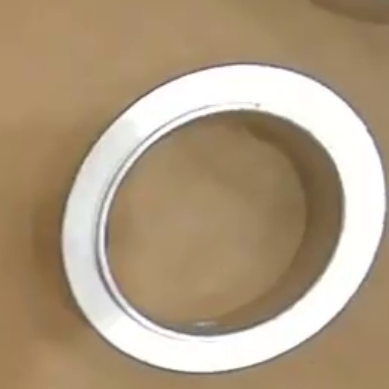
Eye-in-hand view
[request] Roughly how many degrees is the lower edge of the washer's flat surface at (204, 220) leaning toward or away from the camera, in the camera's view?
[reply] 4 degrees away
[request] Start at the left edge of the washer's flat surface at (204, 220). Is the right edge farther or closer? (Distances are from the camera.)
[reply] Farther
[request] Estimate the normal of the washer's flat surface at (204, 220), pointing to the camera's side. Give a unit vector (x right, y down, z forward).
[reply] [0.21, 0.03, -0.98]
